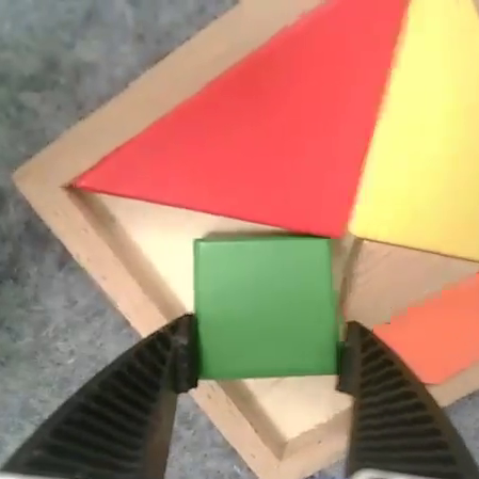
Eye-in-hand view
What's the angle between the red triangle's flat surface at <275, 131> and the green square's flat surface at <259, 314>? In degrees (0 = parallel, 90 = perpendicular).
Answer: 12°
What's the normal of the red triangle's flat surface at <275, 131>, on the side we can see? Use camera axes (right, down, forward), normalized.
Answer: x=-0.03, y=0.25, z=-0.97
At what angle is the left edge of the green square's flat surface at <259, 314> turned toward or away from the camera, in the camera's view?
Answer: 3° toward
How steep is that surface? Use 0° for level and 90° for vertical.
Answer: 15°
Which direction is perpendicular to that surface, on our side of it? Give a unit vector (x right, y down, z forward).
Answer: x=0.02, y=0.05, z=-1.00
